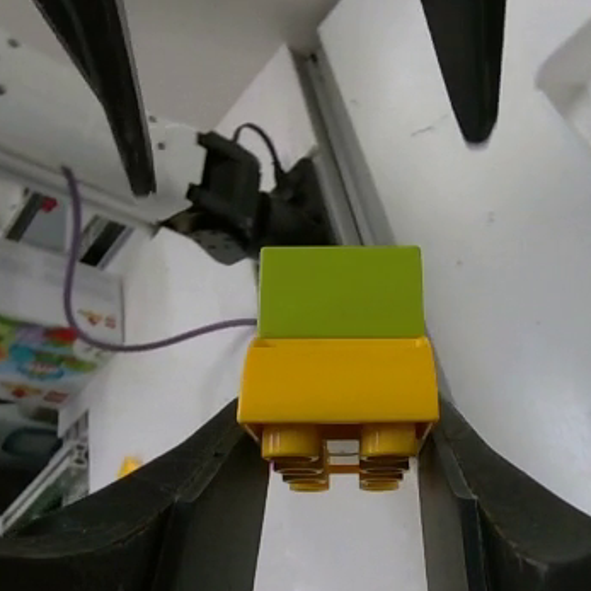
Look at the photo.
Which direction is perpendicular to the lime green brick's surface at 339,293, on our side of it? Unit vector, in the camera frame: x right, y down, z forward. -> [-0.10, -0.41, -0.91]
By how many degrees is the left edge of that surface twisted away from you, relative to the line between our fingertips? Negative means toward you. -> -1
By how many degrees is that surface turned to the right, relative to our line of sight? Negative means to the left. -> -2
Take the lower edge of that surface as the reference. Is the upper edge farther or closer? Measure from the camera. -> farther
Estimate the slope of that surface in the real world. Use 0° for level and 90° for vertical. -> 46°
